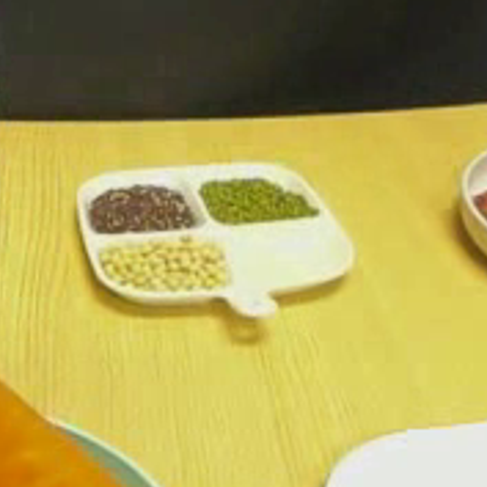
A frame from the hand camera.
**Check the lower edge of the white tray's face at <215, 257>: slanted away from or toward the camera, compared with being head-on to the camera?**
Toward.

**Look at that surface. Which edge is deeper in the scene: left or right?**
Right.

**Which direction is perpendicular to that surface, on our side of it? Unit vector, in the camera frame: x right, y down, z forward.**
(0.11, -0.82, -0.56)

